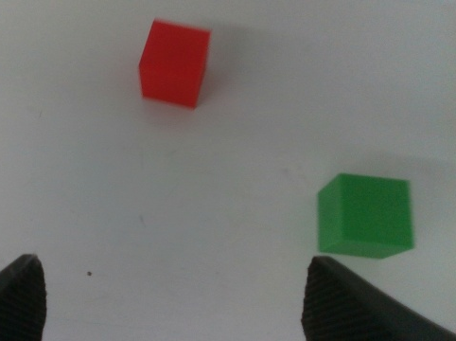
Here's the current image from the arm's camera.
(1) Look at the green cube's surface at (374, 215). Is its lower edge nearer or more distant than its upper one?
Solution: Nearer
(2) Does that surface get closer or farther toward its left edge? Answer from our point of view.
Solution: Closer
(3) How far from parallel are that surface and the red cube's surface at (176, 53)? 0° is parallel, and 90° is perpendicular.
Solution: 6°
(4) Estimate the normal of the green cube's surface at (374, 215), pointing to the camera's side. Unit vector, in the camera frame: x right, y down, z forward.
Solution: x=0.09, y=-0.35, z=-0.93
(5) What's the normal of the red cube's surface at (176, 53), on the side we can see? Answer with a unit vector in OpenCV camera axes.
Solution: x=0.17, y=-0.28, z=-0.95
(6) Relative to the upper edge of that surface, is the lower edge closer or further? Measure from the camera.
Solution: Closer
